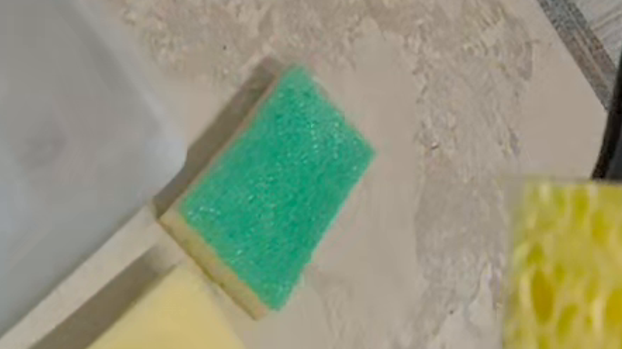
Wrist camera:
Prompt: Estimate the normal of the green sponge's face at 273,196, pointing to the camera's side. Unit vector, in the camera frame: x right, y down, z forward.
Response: x=0.61, y=-0.33, z=-0.72

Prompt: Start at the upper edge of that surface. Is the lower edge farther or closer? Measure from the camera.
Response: closer

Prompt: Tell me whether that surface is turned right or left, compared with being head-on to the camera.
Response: right

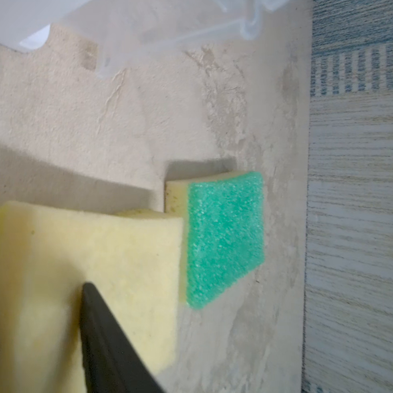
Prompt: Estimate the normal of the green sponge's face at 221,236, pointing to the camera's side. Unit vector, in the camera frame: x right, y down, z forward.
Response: x=0.91, y=0.08, z=-0.41

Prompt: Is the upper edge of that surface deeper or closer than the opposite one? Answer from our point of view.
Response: closer

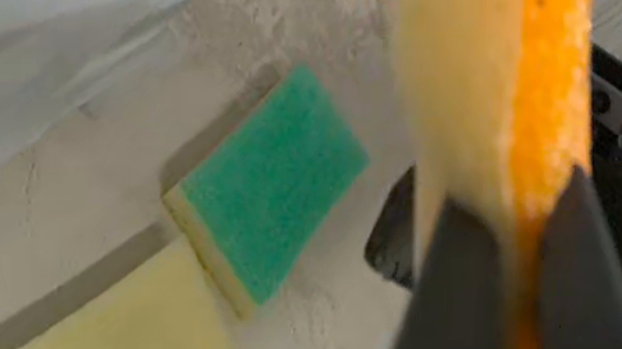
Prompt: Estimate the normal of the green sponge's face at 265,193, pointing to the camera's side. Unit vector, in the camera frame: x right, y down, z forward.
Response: x=0.62, y=-0.36, z=-0.69

